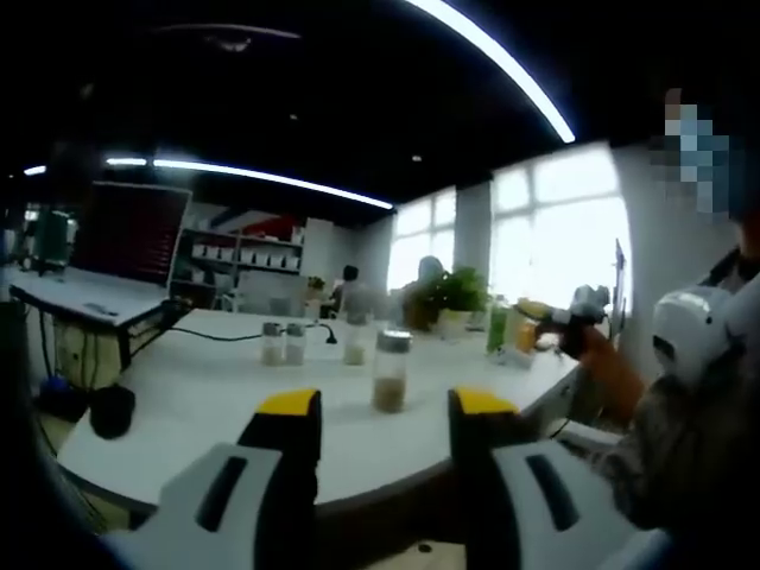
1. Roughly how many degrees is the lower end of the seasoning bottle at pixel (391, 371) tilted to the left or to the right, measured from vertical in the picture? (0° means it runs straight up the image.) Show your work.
Ends: lower (387, 412); upper (395, 330)
Result: To the left by 6°.
